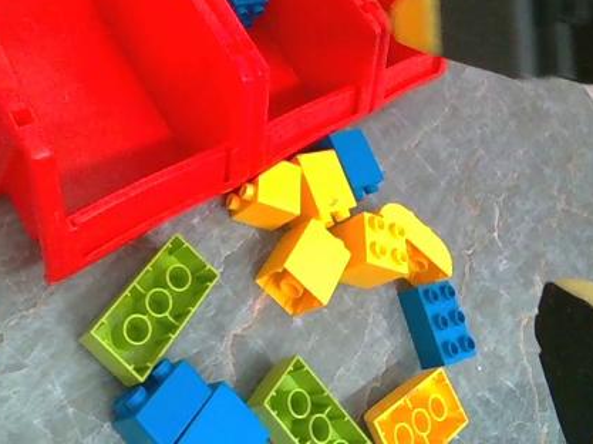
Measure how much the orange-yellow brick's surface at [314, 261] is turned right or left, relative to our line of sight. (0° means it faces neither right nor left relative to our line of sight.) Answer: Right by 38°
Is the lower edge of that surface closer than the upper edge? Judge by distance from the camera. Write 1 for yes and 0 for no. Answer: 1
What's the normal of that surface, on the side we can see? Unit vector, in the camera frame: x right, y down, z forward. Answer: x=0.56, y=-0.33, z=-0.76
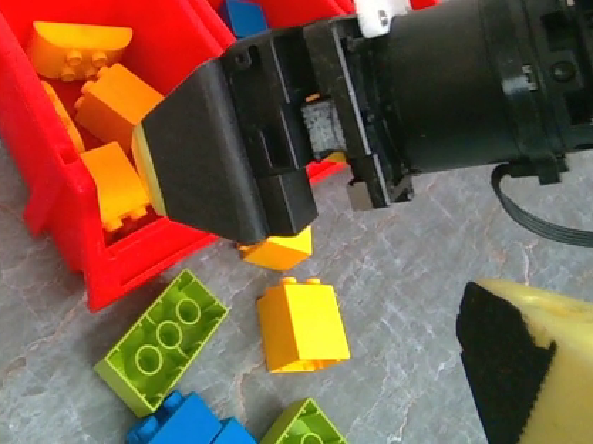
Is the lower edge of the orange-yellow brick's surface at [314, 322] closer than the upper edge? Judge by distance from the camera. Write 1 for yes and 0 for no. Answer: 1
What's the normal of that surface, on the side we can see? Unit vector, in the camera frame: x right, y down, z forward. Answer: x=0.52, y=-0.42, z=-0.75
